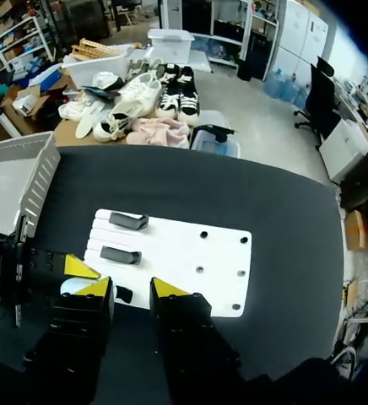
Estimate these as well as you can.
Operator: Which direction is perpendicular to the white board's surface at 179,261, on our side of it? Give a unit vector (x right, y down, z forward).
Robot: [0.13, -0.41, -0.90]
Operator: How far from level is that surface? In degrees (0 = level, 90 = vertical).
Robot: 0 degrees
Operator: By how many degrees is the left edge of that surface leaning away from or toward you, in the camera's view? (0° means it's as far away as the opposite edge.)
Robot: 7 degrees toward
